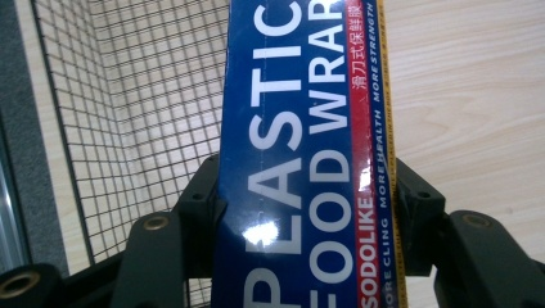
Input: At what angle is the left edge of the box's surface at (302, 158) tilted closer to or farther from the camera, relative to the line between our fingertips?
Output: 6° farther from the camera
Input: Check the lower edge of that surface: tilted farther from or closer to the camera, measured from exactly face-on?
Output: Closer to the camera
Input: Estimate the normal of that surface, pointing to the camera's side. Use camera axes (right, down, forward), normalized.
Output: [-0.11, -0.24, -0.97]
